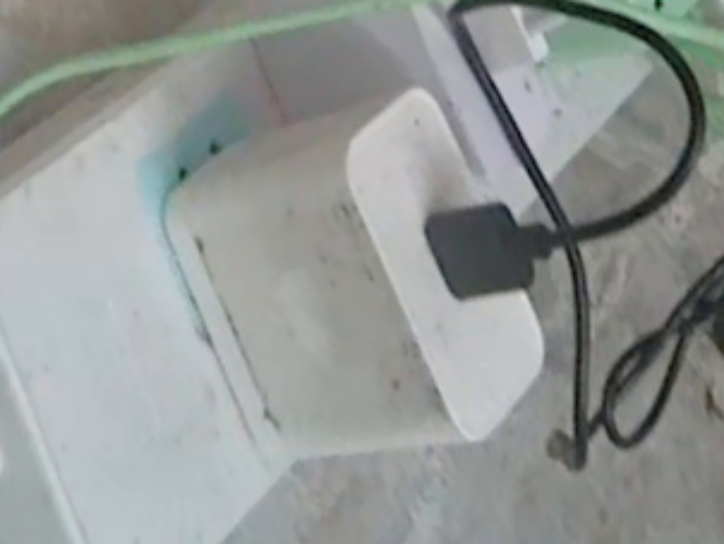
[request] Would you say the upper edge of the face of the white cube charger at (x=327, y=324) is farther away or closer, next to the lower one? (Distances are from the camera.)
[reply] Closer
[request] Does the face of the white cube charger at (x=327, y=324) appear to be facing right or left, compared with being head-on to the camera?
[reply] Left
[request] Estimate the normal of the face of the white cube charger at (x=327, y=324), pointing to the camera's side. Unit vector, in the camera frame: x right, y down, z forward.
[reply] x=-0.55, y=0.50, z=-0.66
